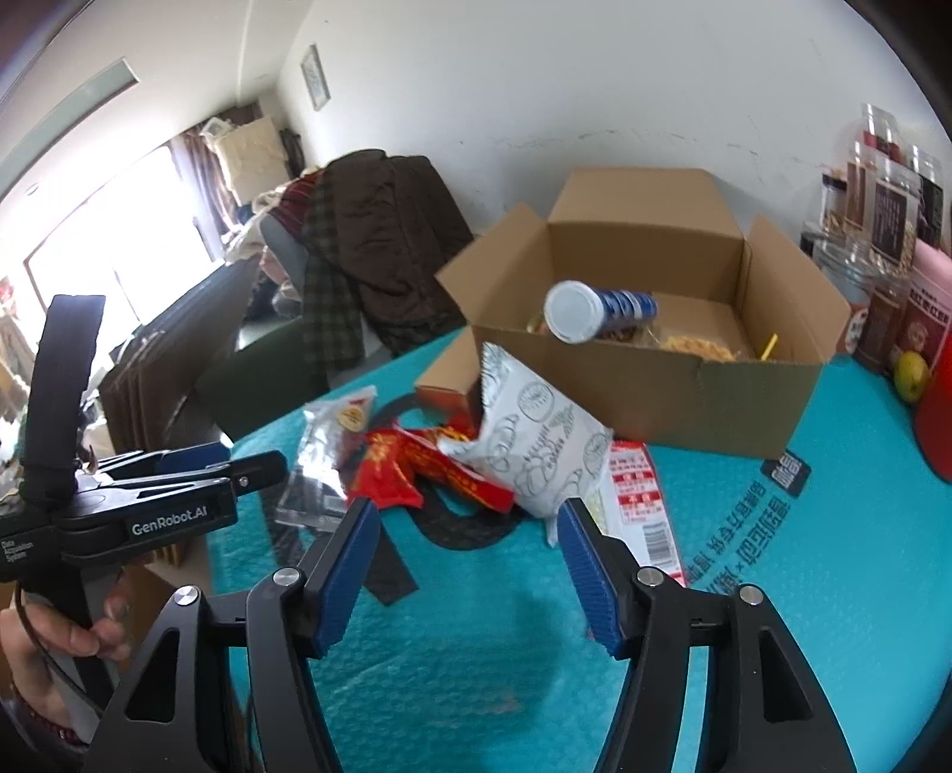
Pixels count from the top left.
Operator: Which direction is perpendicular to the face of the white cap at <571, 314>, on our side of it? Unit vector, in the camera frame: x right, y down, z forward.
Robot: [-0.60, 0.22, -0.77]
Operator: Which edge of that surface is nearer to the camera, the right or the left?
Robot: The right edge
